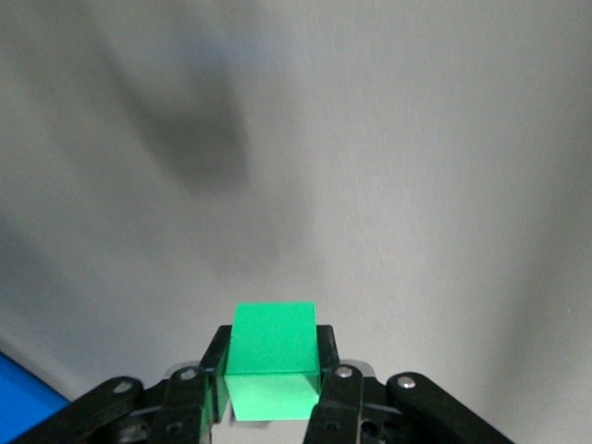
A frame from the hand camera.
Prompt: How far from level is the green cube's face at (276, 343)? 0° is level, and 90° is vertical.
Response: 88°

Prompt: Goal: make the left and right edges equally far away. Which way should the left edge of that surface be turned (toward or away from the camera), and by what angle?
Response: turn it toward the camera by 3°

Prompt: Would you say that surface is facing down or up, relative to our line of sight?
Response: up

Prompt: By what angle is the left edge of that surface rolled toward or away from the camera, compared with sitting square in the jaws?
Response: toward by 1°

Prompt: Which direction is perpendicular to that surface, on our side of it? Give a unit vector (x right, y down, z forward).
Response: (-0.01, -0.82, -0.57)

